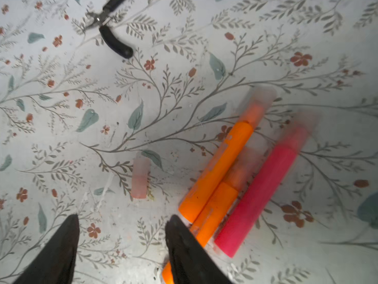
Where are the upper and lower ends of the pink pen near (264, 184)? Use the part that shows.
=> (311, 111) and (222, 250)
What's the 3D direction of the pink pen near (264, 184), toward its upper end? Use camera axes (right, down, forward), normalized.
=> x=0.54, y=-0.83, z=0.14
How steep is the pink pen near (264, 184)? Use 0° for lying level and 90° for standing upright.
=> 0°
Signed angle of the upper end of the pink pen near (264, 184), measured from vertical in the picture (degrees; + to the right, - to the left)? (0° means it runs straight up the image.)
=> 33
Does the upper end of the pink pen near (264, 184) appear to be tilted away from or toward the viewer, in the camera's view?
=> away
